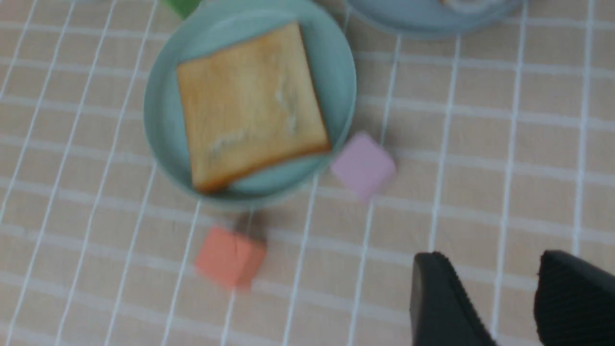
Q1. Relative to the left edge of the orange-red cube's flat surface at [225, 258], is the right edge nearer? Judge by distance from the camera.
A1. yes

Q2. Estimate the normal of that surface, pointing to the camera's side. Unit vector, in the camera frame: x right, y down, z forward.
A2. x=-0.23, y=-0.20, z=-0.95

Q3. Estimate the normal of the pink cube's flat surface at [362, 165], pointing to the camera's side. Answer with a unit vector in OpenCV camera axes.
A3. x=-0.22, y=-0.25, z=-0.94

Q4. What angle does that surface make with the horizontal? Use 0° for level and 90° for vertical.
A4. 1 degree

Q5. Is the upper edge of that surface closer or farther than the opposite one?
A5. farther

